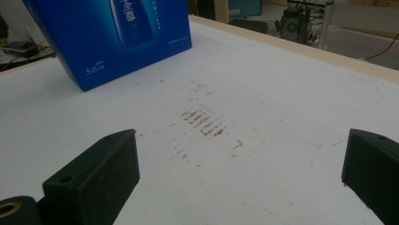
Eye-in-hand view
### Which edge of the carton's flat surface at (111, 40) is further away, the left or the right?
the right edge

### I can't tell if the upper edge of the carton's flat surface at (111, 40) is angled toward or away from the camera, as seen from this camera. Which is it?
toward the camera

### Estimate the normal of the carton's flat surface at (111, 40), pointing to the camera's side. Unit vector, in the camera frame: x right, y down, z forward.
(0.58, 0.42, -0.69)

